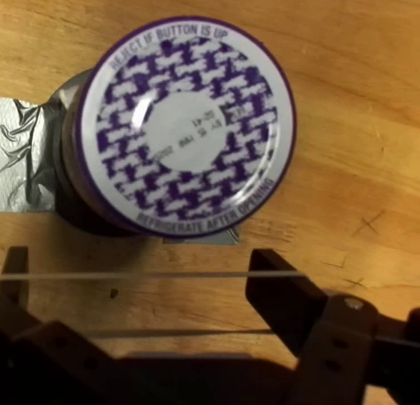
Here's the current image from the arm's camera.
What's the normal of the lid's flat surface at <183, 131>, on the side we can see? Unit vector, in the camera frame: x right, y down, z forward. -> [0.35, 0.08, -0.93]
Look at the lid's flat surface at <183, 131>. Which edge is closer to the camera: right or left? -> Left
